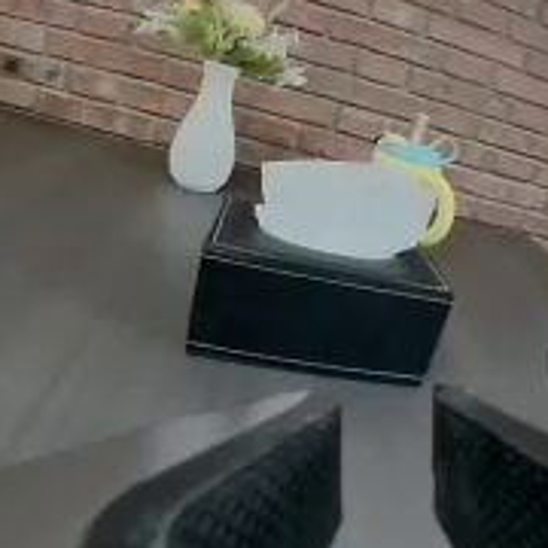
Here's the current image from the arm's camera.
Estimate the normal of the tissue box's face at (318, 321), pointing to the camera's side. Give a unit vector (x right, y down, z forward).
(-0.02, 0.42, -0.91)
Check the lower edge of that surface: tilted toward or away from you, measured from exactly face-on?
Away
